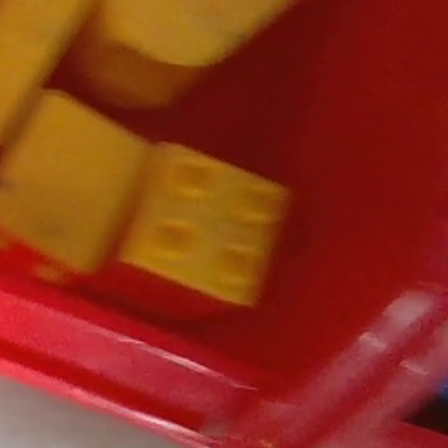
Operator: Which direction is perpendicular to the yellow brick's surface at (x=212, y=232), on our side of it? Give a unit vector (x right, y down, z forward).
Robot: x=0.46, y=-0.18, z=-0.87
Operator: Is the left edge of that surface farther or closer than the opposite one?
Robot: Closer.
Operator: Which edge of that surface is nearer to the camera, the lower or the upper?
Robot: Lower.
